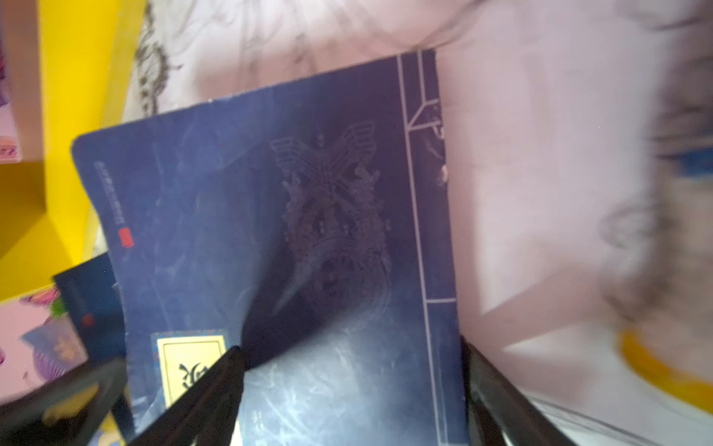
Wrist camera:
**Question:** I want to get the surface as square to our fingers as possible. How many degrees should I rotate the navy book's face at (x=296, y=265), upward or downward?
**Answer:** turn it 17 degrees down

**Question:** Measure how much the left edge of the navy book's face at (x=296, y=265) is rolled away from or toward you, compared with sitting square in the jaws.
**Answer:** 12 degrees away

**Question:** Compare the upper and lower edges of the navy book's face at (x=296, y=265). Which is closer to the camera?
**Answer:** upper

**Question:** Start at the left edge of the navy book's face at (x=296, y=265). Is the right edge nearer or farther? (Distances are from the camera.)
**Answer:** nearer

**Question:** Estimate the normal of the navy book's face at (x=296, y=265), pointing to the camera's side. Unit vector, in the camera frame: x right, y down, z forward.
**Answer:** x=-0.17, y=0.18, z=-0.97

